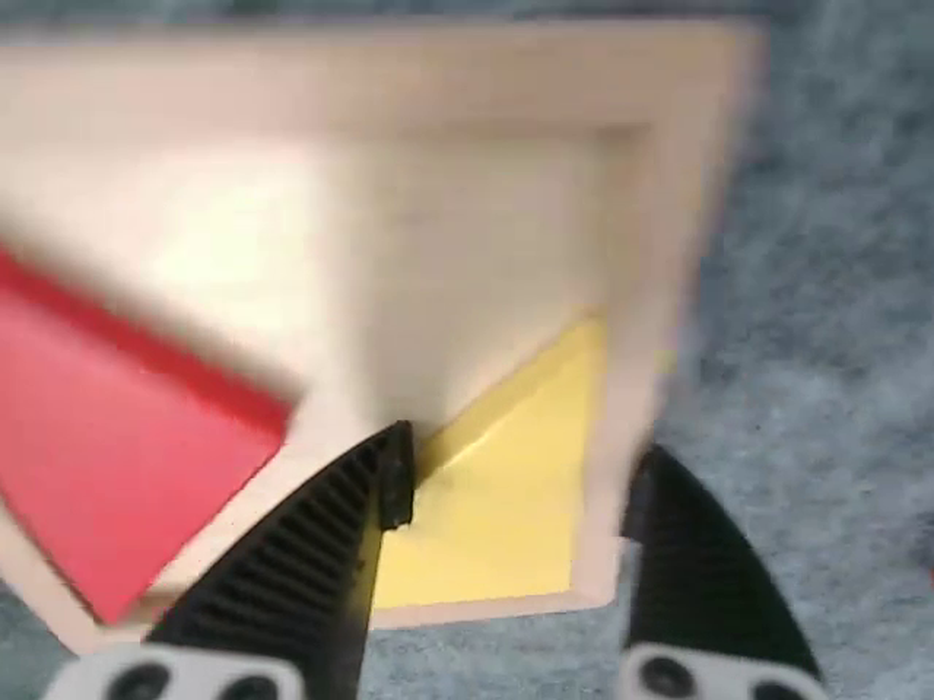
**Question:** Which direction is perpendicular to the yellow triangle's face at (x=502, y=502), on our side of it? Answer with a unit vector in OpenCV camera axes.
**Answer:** x=0.06, y=0.65, z=-0.76

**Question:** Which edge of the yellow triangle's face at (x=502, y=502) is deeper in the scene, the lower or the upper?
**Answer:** Lower

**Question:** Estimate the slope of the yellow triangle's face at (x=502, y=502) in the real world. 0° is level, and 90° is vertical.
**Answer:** 2 deg

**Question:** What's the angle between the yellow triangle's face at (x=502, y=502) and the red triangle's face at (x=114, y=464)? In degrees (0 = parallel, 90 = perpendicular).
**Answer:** 2 deg

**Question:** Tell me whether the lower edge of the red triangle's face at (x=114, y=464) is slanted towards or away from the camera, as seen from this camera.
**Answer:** Away

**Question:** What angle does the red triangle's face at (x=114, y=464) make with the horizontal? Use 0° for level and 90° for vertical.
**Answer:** 1 deg

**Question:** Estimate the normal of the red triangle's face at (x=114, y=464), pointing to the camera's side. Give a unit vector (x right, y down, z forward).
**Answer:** x=0.03, y=0.64, z=-0.77

